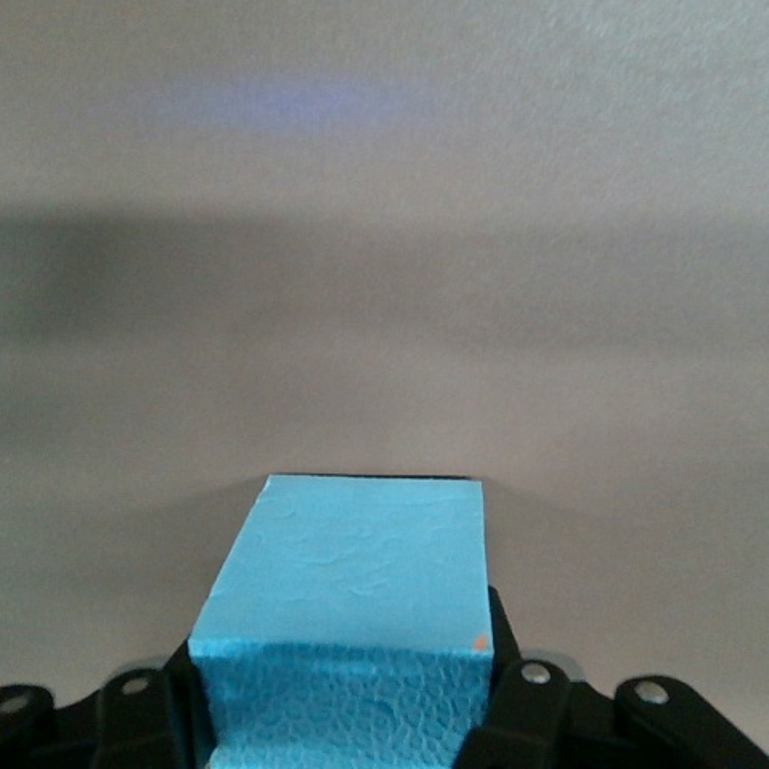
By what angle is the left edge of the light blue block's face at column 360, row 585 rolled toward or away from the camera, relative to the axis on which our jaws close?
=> Toward the camera by 1 degree.
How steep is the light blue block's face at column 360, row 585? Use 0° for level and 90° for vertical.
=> 90 degrees.
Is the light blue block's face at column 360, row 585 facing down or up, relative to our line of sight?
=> Up.
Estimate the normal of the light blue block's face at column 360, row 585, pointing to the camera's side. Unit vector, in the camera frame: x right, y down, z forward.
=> x=0.00, y=-0.92, z=-0.39
